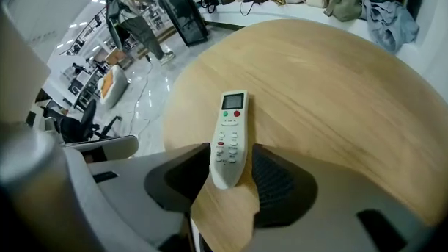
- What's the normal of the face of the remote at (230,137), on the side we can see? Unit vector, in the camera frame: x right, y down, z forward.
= [-0.29, -0.40, -0.87]
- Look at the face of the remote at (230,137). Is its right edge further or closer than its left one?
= closer
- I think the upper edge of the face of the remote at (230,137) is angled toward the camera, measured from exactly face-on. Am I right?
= no
